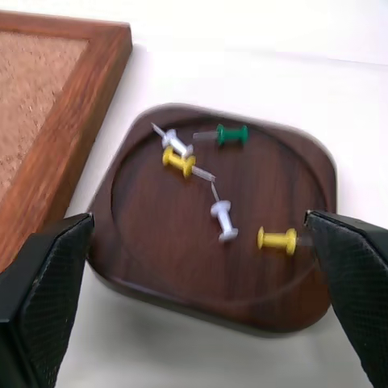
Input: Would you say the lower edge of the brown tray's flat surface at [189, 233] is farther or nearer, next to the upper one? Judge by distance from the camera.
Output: nearer
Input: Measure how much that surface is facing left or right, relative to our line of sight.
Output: 7° right
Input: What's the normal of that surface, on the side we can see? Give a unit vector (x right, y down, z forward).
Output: [0.12, -0.56, -0.82]
